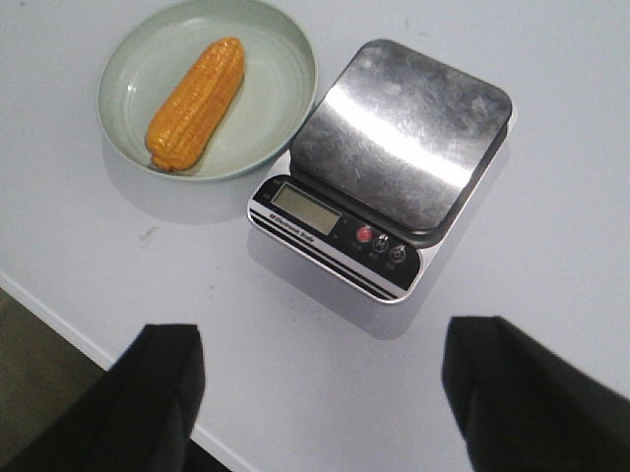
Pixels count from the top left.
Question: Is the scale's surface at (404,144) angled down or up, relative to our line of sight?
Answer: Up

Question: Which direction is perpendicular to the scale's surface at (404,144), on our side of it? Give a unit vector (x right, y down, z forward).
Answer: x=-0.08, y=-0.36, z=-0.93

